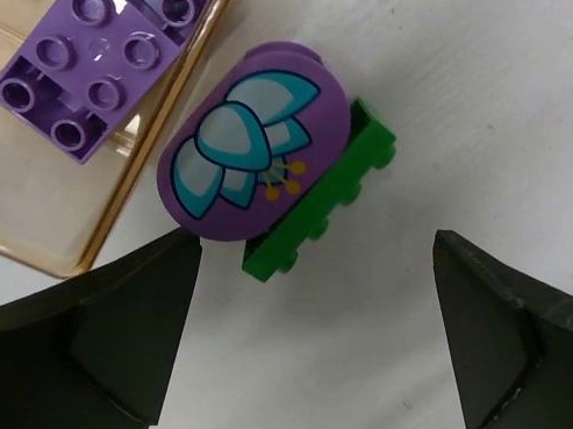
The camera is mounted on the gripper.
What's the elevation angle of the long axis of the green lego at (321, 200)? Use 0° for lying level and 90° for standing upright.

2 deg.

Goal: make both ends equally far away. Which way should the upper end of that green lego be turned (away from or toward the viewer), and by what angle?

Turn it 19 deg away from the viewer.

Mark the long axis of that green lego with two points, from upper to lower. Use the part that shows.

(389, 123) and (253, 277)

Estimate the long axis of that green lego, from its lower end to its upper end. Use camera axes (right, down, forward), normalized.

x=0.61, y=-0.70, z=-0.38

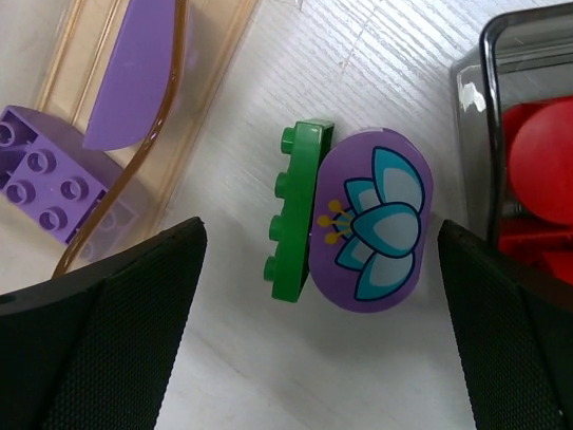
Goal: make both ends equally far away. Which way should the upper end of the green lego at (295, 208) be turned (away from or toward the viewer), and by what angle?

Turn it 15 deg away from the viewer.

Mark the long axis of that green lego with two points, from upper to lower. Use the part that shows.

(307, 117) and (282, 300)

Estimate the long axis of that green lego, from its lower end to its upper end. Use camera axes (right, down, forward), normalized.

x=0.12, y=-0.96, z=-0.27

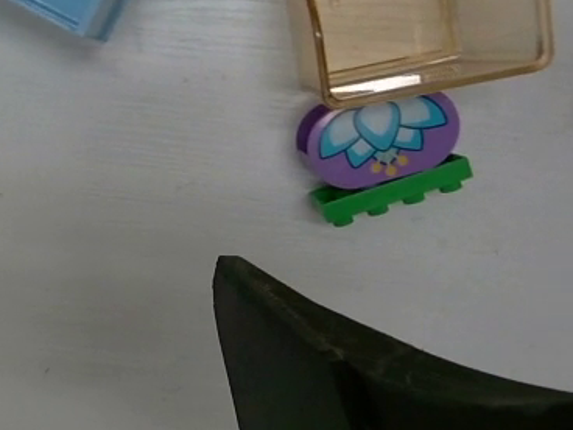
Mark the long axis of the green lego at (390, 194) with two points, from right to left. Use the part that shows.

(471, 171) and (316, 215)

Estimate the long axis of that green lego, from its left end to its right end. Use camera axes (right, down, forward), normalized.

x=0.95, y=-0.29, z=0.04

